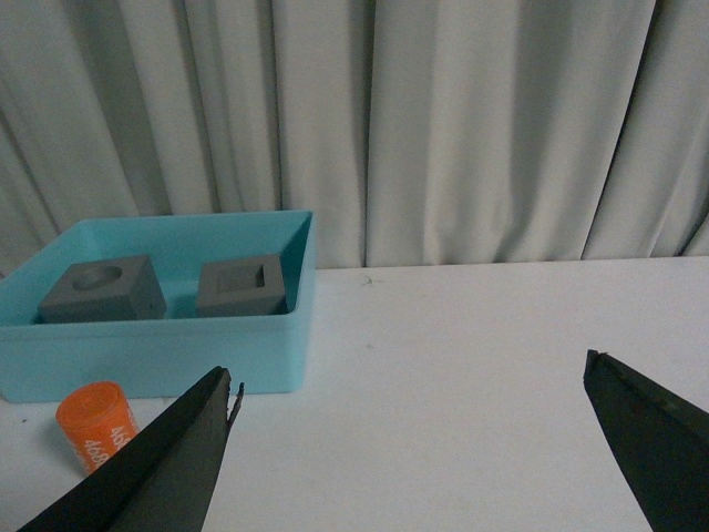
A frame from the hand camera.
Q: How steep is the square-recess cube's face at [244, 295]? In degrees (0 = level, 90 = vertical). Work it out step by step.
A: Normal (right, down, forward): x=0.01, y=-0.86, z=-0.51
Up: x=-0.02, y=-0.86, z=-0.51
Result: 2°
